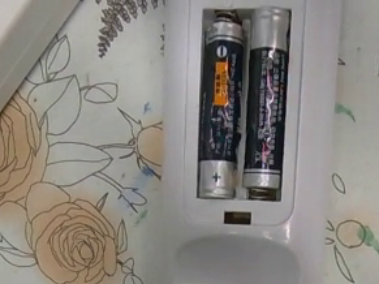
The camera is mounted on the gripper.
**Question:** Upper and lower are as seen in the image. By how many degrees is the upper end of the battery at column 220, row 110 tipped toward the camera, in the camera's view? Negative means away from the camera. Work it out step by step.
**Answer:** Ends: upper column 227, row 11; lower column 214, row 198
Axis, lower to upper (right, down, forward): [0.08, -0.98, 0.17]
Result: -13

